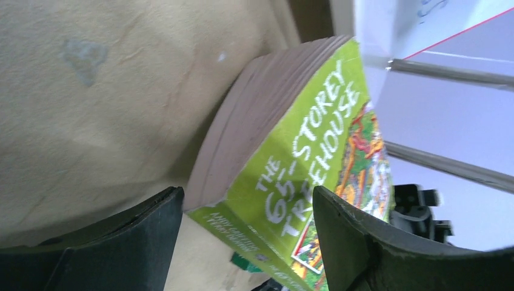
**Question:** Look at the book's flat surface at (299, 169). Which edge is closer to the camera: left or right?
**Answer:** the left edge

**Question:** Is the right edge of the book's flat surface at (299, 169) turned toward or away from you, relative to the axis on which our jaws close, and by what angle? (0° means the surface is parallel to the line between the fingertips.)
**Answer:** away from me by 41 degrees

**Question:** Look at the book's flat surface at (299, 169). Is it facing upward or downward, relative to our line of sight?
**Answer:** downward

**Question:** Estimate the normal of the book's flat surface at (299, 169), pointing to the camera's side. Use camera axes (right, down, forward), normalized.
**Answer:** [0.64, 0.11, -0.76]

